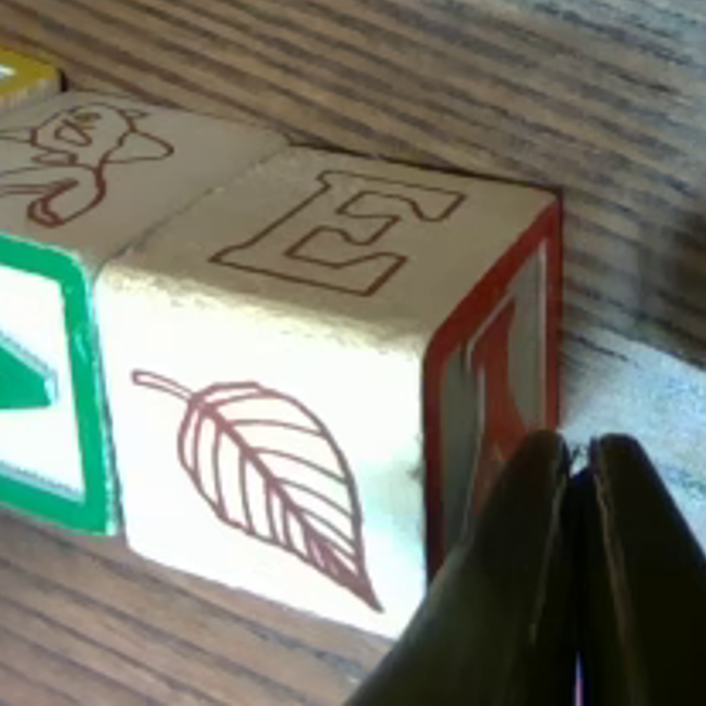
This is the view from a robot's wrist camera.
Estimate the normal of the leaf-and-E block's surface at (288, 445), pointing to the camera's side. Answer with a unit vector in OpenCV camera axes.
x=-0.48, y=0.46, z=-0.75
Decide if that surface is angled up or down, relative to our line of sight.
Down
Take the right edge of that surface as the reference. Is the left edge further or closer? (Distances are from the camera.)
Further
